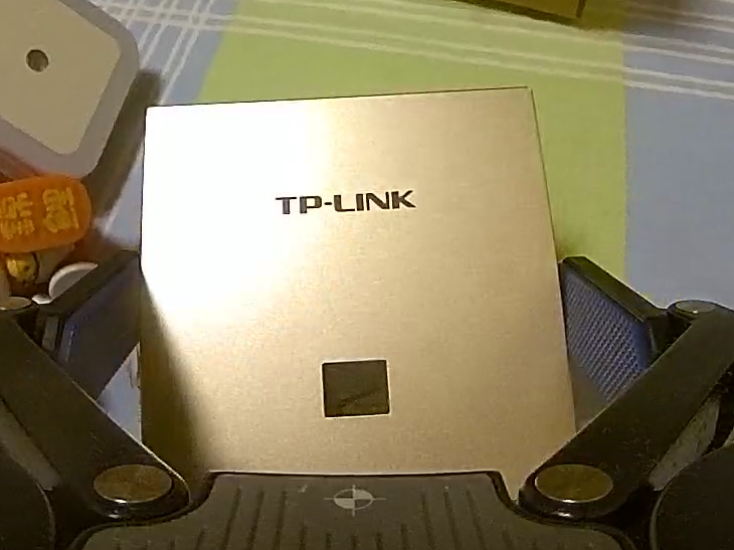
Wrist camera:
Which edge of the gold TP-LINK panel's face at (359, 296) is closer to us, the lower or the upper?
the lower edge
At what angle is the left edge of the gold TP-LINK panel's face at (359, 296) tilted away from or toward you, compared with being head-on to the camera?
0°
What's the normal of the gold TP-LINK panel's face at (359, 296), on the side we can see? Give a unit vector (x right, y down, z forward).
x=0.01, y=-0.19, z=-0.98
